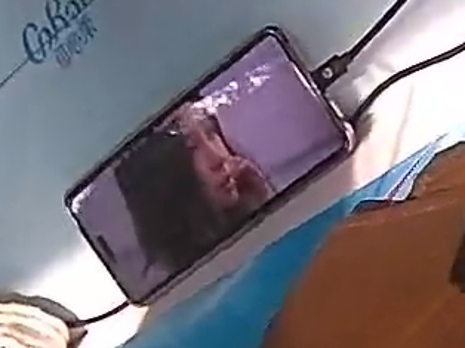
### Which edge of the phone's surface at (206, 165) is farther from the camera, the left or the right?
Left

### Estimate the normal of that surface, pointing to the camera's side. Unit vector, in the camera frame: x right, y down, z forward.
[-0.38, 0.19, -0.91]

